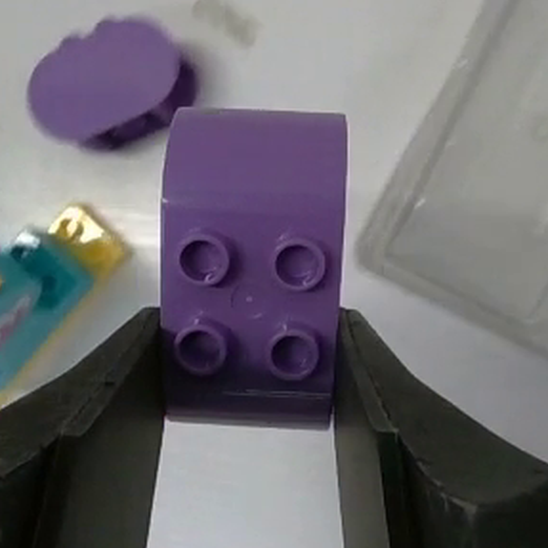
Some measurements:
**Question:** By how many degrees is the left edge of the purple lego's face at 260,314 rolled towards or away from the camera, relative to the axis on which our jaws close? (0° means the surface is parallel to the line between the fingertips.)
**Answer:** 3 deg towards the camera

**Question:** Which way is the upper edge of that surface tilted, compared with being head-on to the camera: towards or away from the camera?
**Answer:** Towards the camera

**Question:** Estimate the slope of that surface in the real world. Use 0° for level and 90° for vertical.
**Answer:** 20 deg

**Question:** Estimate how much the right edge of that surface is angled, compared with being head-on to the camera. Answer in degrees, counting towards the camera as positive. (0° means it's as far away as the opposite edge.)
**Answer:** -1

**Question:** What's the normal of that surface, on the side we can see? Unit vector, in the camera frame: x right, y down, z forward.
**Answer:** (0.03, 0.28, -0.96)

